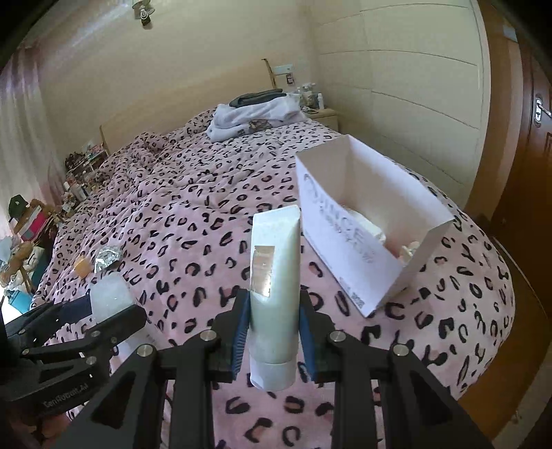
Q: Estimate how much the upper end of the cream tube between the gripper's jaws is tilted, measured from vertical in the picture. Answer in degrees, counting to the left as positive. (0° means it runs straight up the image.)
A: 0
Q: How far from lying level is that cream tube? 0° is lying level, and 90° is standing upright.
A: 42 degrees.
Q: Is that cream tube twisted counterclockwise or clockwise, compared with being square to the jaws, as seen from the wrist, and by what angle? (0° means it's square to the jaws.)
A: 0 degrees.
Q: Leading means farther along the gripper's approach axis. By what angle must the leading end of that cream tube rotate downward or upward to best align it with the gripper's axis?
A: Turn it 75 degrees downward.
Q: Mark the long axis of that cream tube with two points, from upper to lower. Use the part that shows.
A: (274, 205) and (273, 391)
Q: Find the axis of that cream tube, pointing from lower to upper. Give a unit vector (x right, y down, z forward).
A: (0.00, -1.00, 0.07)
